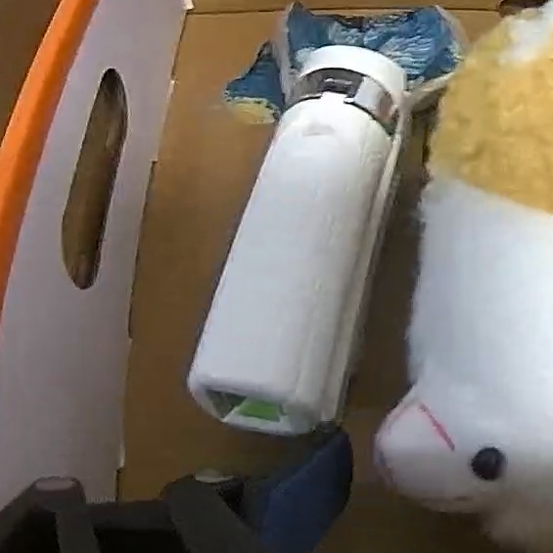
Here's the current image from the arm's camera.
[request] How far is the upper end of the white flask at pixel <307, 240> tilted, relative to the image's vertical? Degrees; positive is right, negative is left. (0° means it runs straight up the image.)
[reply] 16
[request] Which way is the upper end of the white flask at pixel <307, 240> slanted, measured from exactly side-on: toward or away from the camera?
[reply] Away from the camera
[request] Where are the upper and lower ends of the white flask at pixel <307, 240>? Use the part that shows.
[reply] <368, 49> and <258, 434>
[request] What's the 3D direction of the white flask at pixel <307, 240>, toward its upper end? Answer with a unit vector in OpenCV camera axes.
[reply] (0.26, -0.85, 0.45)
